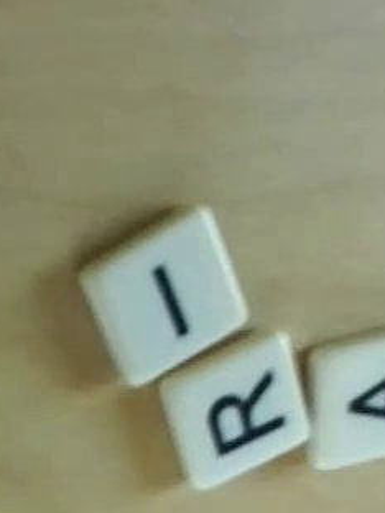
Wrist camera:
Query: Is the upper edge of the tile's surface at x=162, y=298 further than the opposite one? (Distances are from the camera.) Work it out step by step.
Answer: Normal (right, down, forward): [0.43, 0.22, -0.88]
Result: No.
